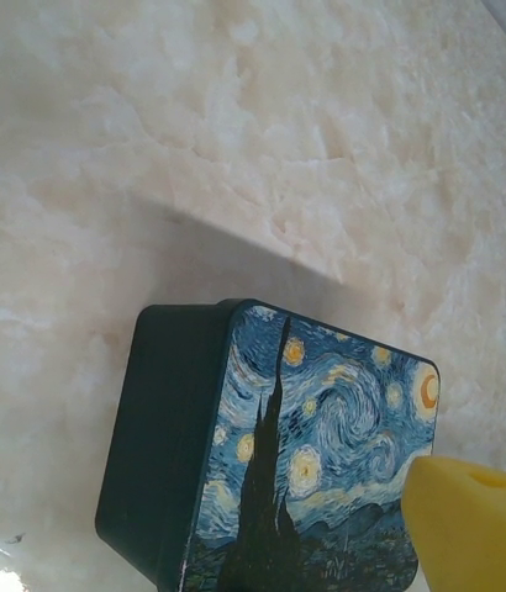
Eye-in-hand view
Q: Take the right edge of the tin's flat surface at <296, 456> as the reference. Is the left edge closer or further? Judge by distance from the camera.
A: closer
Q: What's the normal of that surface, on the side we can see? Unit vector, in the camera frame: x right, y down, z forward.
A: x=0.70, y=-0.02, z=-0.71
